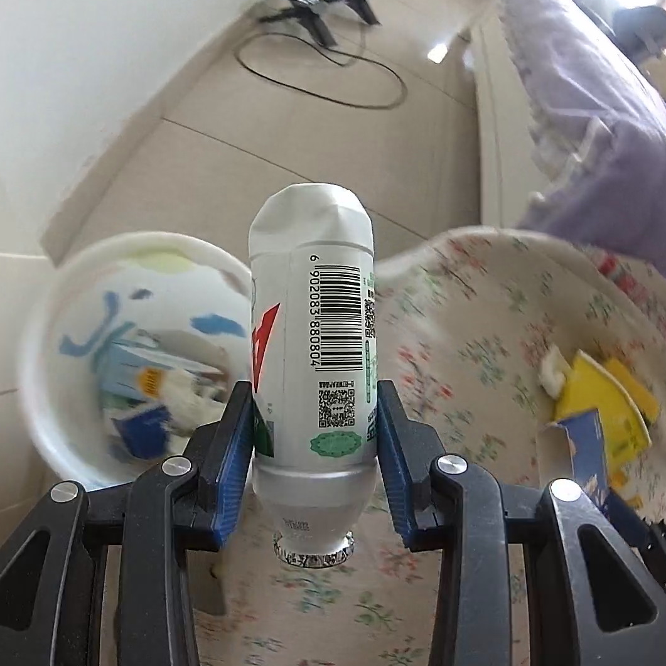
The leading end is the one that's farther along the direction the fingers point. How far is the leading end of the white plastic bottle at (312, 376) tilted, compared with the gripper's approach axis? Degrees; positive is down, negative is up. -62
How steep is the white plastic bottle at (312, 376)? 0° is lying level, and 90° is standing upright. 8 degrees
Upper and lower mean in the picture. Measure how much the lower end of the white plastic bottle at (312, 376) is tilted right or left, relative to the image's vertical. 1 degree left
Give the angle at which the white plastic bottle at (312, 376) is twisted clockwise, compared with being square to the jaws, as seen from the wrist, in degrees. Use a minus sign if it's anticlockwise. 0
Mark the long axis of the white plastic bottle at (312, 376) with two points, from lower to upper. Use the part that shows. (311, 567) and (315, 183)
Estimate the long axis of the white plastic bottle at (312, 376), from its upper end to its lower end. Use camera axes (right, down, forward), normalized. x=0.00, y=0.99, z=-0.11
